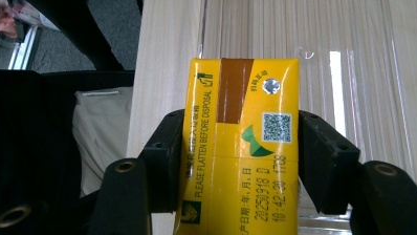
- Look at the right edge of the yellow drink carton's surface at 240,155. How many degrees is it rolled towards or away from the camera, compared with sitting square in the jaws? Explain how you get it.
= Normal (right, down, forward): [-0.14, -0.17, -0.98]
Line between the fingertips: [1.00, 0.01, -0.03]
Result: towards by 6°
